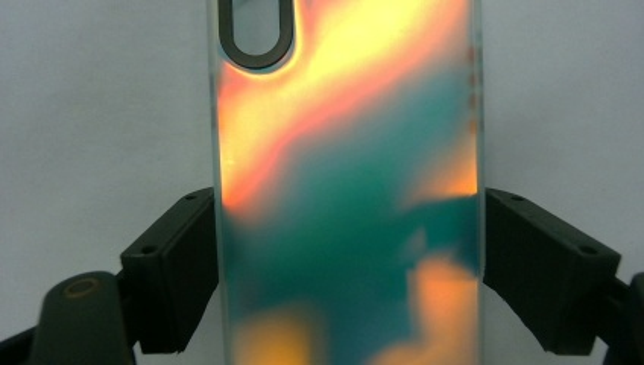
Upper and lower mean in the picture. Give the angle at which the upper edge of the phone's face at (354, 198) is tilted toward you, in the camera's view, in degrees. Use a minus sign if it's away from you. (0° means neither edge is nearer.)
6
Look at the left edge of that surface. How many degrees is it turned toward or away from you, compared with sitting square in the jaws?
0 degrees
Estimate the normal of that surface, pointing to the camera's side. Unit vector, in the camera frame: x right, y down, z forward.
[0.01, 0.06, -1.00]
